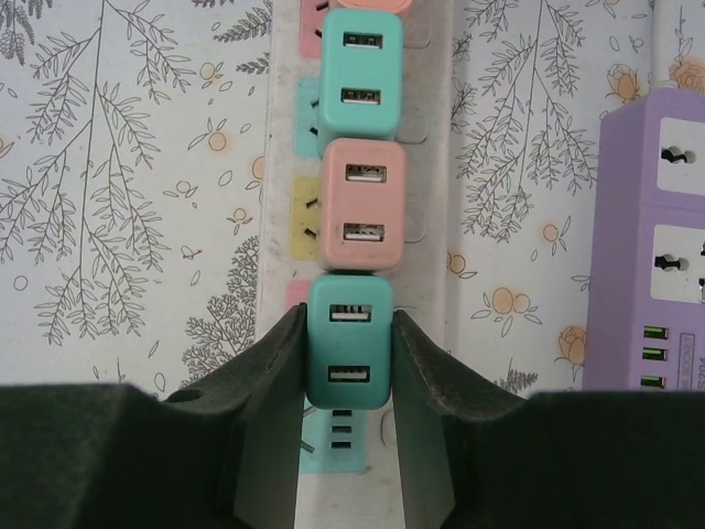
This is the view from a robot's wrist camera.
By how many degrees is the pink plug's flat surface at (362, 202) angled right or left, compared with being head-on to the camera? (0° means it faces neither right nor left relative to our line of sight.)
7 degrees right.
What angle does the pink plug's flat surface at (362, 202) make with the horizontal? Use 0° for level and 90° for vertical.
2 degrees.
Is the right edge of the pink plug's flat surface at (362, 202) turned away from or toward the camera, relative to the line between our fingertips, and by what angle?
6 degrees away from the camera.
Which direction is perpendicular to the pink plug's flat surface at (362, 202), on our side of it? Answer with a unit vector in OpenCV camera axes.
[0.09, -0.01, -1.00]
